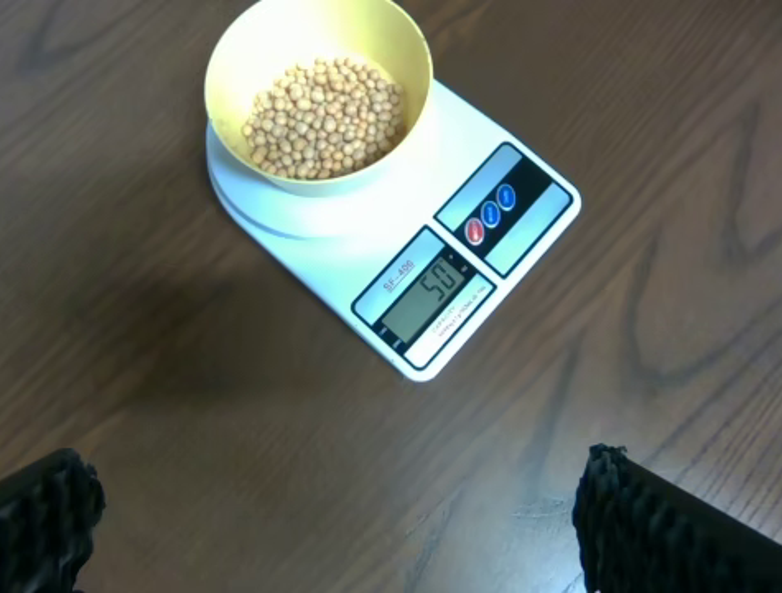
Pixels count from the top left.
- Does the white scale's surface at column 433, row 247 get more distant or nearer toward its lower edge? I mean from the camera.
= nearer
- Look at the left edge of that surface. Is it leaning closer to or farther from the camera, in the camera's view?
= closer to the camera
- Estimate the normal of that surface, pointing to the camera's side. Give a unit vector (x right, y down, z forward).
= x=0.07, y=-0.19, z=-0.98
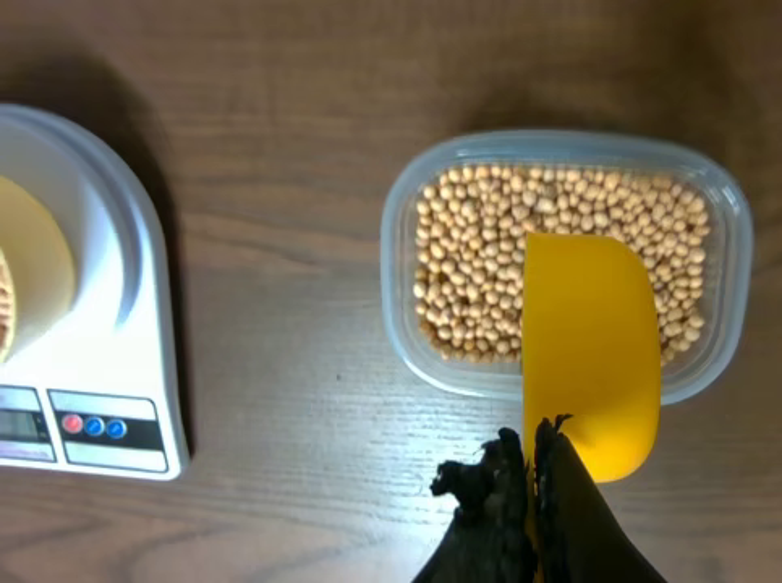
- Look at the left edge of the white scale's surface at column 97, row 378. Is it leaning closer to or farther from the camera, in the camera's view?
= farther from the camera
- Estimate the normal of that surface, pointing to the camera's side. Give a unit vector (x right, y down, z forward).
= x=-0.28, y=0.34, z=-0.90
